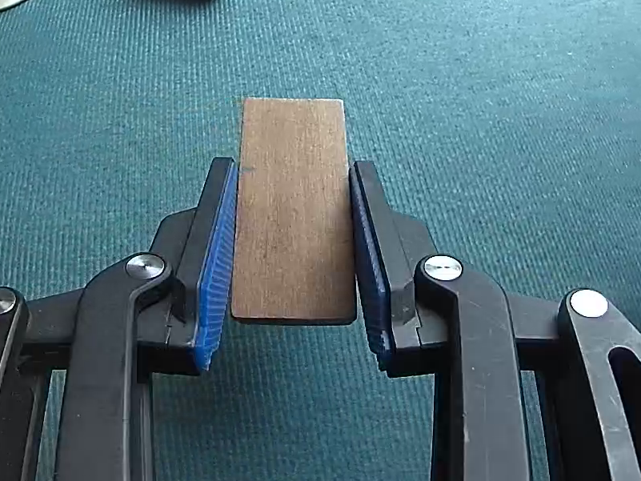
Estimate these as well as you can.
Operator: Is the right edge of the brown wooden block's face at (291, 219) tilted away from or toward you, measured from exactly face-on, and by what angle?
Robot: 3 degrees away from me
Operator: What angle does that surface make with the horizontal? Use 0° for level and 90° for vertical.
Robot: 4 degrees
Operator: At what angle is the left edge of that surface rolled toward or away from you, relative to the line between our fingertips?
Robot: 2 degrees toward me
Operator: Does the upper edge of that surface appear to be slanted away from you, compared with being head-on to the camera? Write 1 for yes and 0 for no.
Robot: 1
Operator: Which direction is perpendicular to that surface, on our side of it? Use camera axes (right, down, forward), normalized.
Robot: [0.10, -0.29, -0.95]
